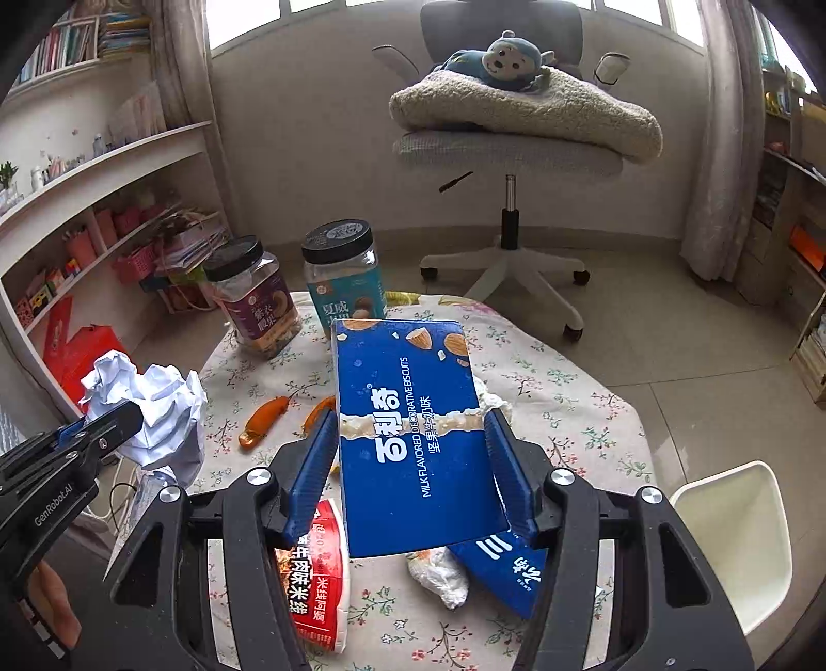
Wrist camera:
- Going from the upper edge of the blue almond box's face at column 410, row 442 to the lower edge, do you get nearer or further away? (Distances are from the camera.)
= Nearer
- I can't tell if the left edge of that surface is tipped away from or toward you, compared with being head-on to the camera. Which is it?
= Toward me
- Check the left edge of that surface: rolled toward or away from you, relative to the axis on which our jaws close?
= Toward me
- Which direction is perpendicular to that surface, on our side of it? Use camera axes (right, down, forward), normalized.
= (0.15, -0.56, -0.82)
